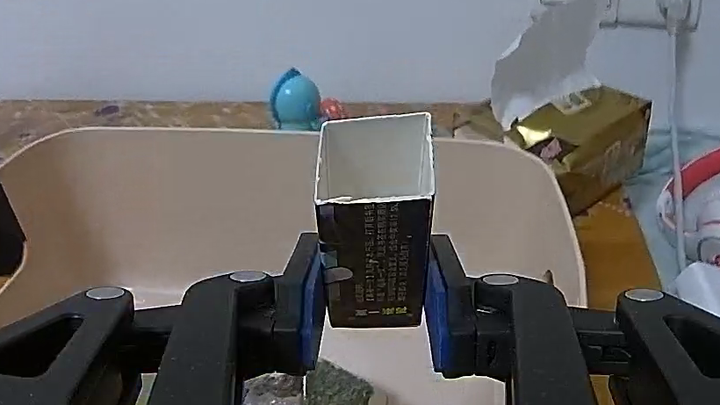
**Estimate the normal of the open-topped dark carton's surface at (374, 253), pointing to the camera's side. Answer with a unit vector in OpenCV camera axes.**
x=-0.03, y=0.55, z=-0.83

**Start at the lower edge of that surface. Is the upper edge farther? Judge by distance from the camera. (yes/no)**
No.

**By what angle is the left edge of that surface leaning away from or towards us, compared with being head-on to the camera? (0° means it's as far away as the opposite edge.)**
1° away.

